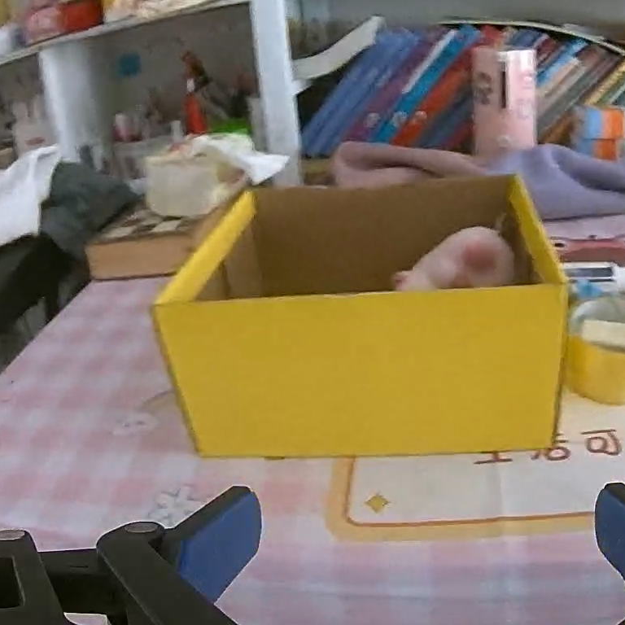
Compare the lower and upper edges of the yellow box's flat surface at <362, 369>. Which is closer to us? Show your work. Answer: Normal (right, down, forward): x=-0.17, y=0.49, z=-0.86
Result: upper
